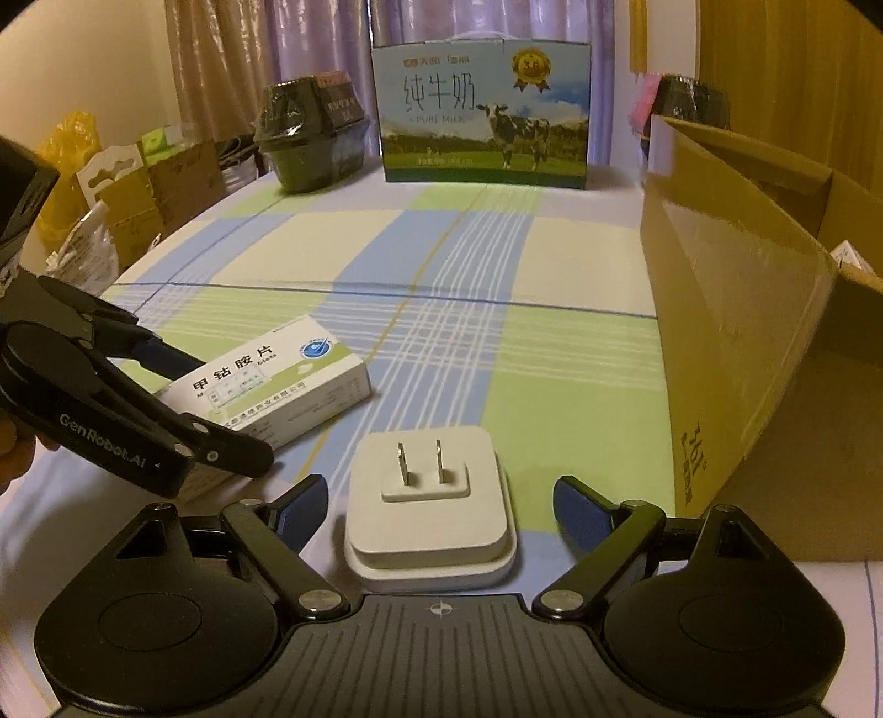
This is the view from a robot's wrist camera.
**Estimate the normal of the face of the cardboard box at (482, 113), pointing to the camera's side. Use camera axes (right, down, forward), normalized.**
[-0.24, 0.64, -0.73]

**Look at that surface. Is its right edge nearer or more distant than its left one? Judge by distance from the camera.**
Nearer.

